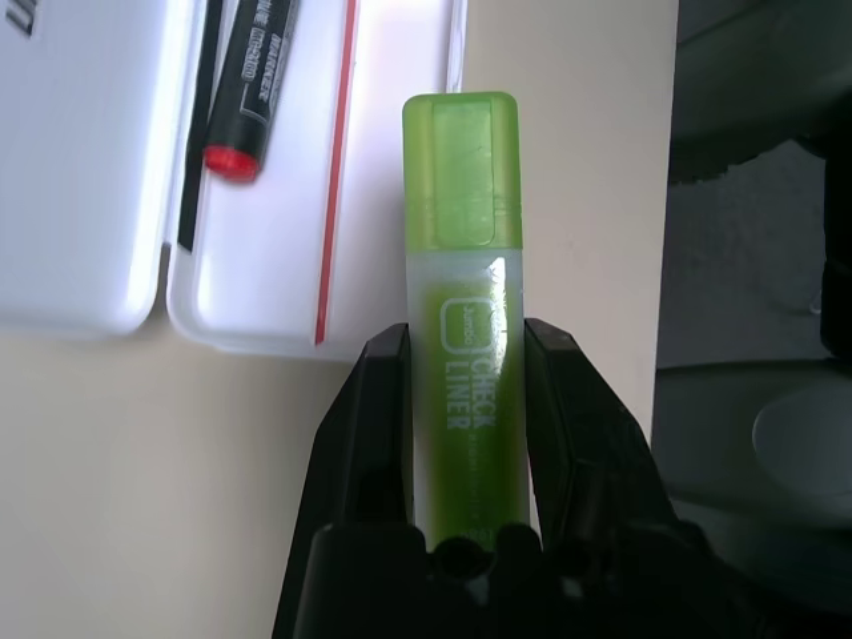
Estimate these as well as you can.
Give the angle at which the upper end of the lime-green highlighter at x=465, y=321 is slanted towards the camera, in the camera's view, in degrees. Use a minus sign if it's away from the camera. 2
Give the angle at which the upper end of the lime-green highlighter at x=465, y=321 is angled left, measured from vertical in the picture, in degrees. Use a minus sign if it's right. 3
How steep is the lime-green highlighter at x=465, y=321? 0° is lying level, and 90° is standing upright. 7°
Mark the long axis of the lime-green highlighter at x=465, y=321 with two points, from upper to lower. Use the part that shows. x=454, y=93 and x=476, y=549
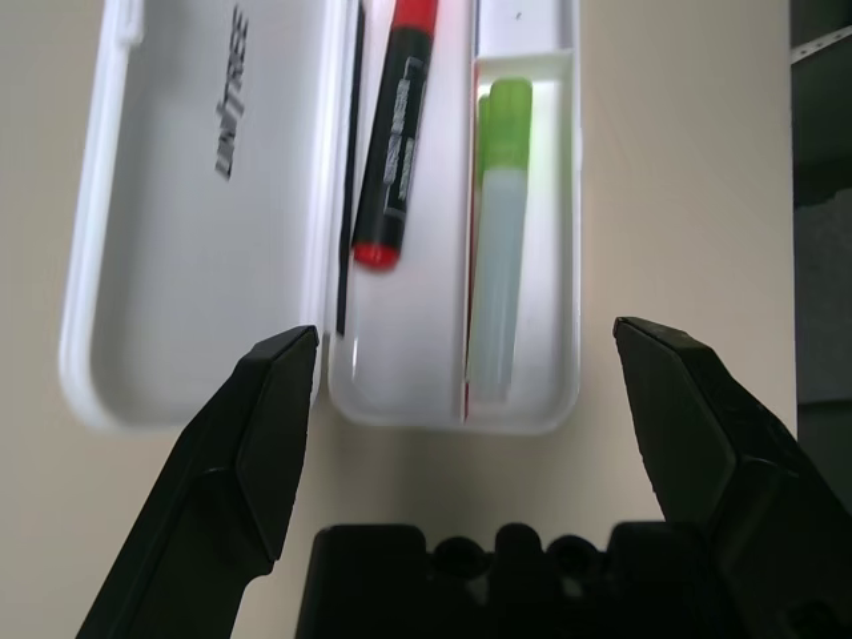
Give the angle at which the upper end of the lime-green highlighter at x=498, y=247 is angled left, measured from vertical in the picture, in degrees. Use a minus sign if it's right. -5
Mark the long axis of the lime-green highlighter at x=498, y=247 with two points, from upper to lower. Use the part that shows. x=512, y=78 and x=486, y=402
